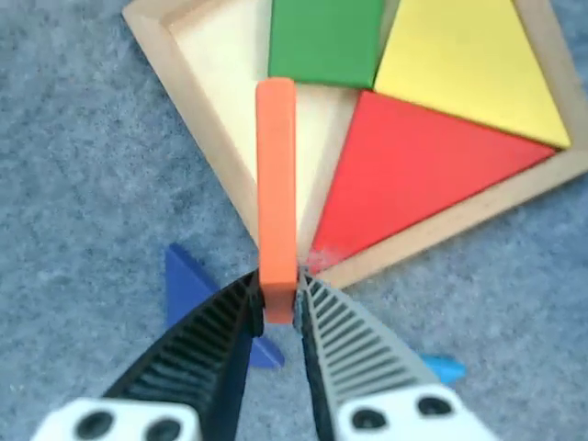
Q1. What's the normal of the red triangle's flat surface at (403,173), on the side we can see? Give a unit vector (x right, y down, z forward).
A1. x=-0.09, y=0.23, z=-0.97

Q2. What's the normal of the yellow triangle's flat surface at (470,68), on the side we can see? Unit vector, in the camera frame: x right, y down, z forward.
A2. x=-0.06, y=0.20, z=-0.98

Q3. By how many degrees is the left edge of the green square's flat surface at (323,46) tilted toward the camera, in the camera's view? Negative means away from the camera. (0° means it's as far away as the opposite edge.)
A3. -3

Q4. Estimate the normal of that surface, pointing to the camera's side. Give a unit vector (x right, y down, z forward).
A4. x=-0.12, y=0.24, z=-0.96

